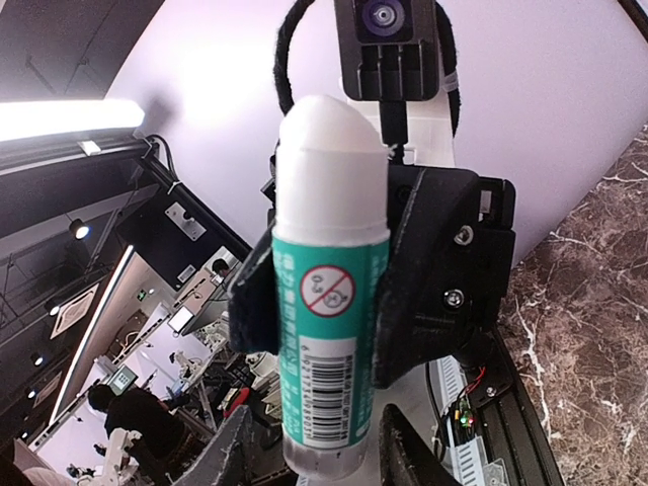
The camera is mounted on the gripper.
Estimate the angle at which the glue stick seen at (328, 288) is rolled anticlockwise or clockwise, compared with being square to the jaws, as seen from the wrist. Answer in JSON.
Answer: {"direction": "clockwise", "degrees": 2}
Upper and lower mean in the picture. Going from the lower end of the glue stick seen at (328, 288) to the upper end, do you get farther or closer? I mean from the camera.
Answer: Closer
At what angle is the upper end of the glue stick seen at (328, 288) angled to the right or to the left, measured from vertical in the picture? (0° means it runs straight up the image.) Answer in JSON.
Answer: {"direction": "right", "degrees": 2}
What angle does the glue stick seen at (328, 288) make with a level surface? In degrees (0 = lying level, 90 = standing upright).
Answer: 41 deg
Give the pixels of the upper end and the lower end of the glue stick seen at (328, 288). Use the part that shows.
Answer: (334, 96) and (318, 480)
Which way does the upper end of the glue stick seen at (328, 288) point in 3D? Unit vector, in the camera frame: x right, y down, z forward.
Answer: x=0.03, y=-0.97, z=-0.24
